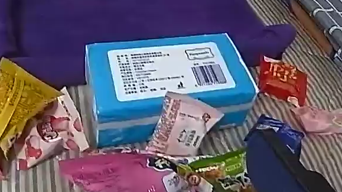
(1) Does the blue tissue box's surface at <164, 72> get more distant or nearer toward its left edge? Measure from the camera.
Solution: nearer
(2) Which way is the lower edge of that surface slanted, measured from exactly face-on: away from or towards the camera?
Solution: towards
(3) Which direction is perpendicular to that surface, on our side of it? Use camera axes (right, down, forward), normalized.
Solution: [0.16, -0.63, -0.76]
